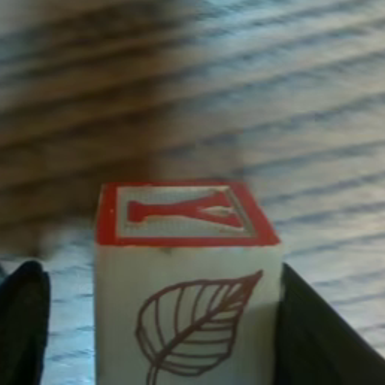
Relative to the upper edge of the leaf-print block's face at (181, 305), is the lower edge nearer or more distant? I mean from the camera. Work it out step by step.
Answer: Normal (right, down, forward): [0.11, 0.33, -0.94]
Result: more distant
